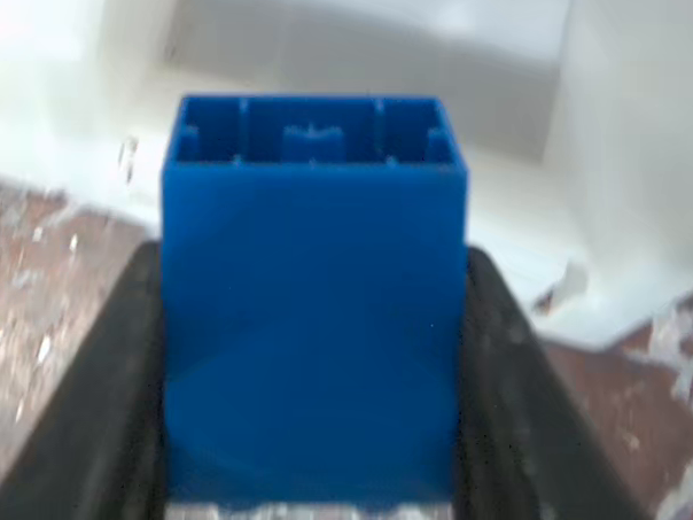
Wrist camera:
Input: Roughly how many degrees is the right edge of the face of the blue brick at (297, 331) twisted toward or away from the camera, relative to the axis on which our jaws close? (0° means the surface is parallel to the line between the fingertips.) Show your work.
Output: Normal (right, down, forward): x=0.05, y=0.47, z=-0.88
Line between the fingertips: x=1.00, y=-0.02, z=0.06
Result: 1 degree toward
